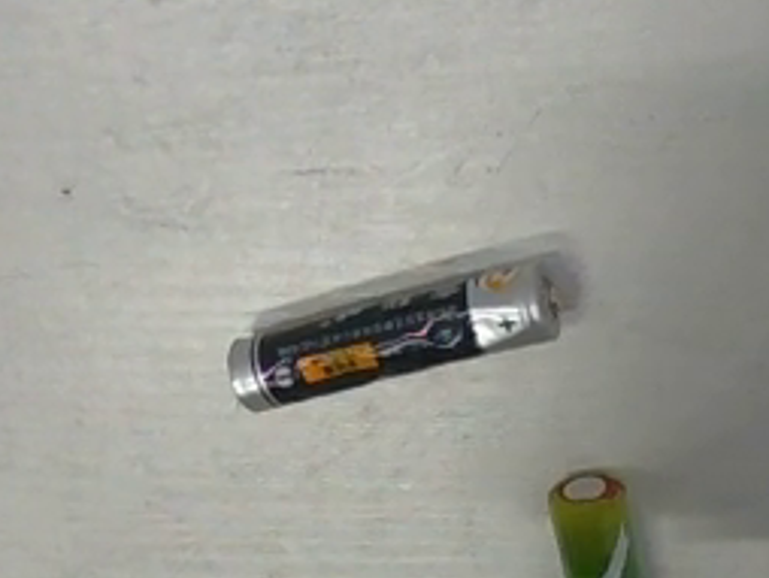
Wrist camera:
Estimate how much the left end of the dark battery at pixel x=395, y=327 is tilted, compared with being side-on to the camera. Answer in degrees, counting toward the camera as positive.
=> -19
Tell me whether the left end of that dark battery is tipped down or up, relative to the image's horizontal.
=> Down.
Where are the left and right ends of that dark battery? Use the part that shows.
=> x=227, y=374 and x=558, y=282
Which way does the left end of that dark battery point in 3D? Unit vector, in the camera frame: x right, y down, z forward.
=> x=-0.91, y=0.27, z=0.32
